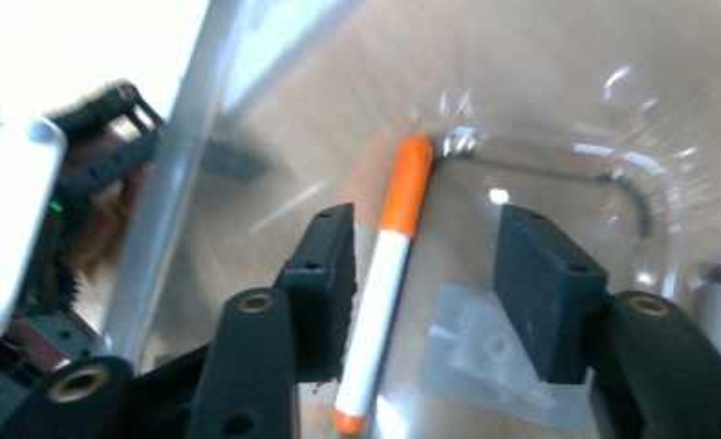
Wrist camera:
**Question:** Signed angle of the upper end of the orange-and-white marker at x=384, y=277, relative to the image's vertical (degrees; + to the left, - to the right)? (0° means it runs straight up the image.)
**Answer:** -14

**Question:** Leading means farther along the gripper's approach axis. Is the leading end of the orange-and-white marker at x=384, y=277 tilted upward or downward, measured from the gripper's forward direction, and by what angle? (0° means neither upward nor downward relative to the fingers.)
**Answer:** up by 67°

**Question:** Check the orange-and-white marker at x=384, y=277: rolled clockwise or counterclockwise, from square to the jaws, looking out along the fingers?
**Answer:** CW

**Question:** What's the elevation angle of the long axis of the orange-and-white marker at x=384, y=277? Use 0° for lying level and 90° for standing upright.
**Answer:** 1°

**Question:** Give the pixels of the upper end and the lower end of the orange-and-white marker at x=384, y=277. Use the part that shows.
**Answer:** x=419, y=135 and x=346, y=433

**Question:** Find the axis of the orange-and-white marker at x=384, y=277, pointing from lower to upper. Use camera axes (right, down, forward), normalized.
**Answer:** (0.24, -0.97, 0.08)

